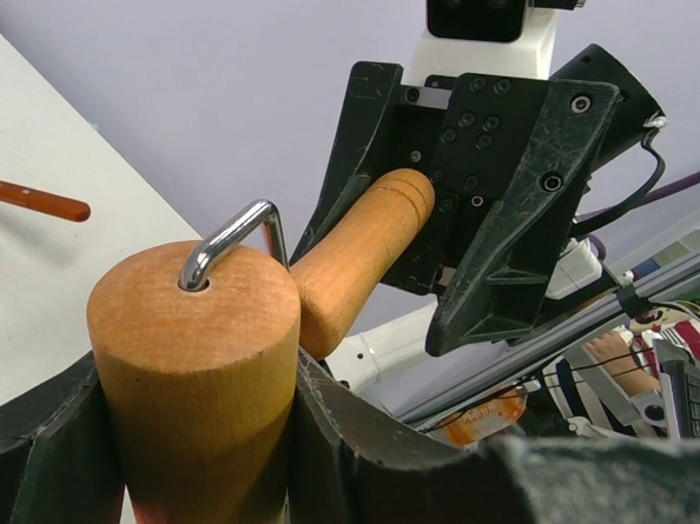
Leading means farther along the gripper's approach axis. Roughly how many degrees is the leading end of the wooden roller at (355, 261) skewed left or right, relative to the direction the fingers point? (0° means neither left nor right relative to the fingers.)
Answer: right by 30 deg
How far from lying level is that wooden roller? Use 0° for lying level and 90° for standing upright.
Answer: 14 deg
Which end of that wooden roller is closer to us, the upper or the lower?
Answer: the lower end
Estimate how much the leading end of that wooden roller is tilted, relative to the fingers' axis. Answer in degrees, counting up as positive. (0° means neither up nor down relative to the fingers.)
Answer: -14
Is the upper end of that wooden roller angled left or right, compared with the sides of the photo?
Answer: right
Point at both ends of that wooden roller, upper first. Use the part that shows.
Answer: (415, 169) and (298, 346)
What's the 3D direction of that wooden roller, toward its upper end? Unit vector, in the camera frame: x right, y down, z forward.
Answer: [0.32, -0.49, 0.81]
